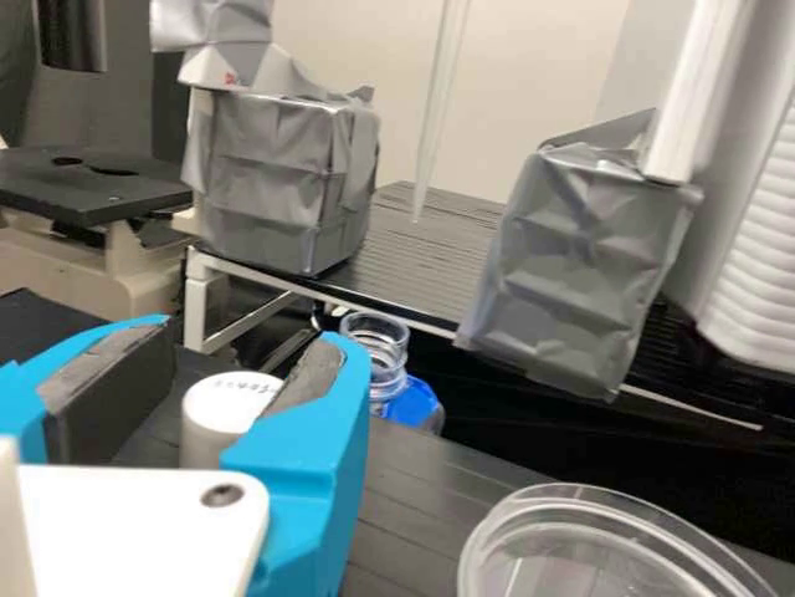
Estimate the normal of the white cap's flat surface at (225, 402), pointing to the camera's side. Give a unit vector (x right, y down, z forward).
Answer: [0.19, -0.90, -0.39]
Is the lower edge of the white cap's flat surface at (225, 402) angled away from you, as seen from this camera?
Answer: no
